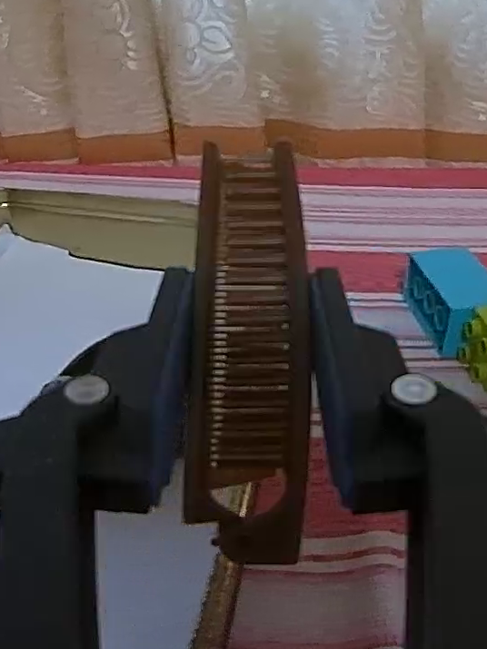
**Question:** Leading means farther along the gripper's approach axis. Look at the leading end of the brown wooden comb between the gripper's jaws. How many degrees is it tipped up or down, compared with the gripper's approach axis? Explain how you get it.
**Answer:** Ends: upper <251, 142>; lower <245, 565>
Axis, lower to upper (right, down, forward): x=0.02, y=-0.93, z=0.37
Fingers: x=0.00, y=-0.56, z=0.83
Result: up by 34°

